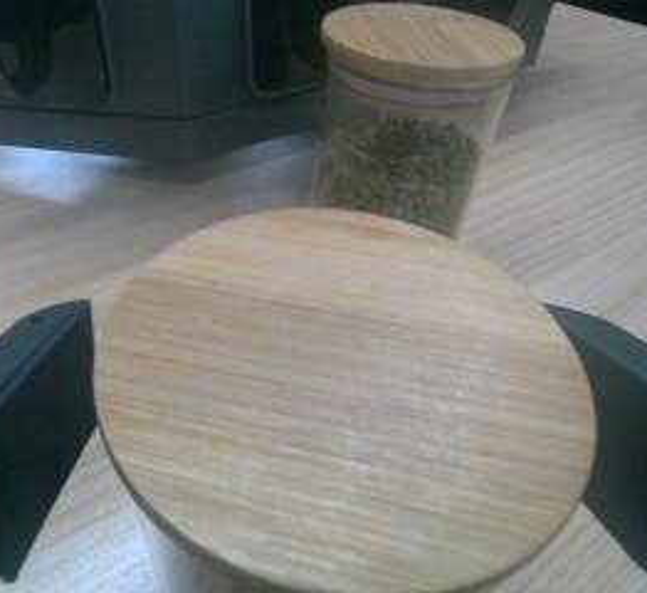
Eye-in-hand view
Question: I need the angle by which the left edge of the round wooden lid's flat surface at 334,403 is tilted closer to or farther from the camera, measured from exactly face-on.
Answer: 9 deg closer

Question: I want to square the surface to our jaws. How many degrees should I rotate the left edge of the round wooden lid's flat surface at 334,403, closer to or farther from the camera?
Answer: Turn it 2 deg farther from the camera

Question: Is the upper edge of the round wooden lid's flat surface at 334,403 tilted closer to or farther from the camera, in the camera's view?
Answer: Farther

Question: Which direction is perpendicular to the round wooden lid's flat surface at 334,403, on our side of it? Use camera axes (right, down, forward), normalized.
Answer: x=0.11, y=-0.72, z=-0.68

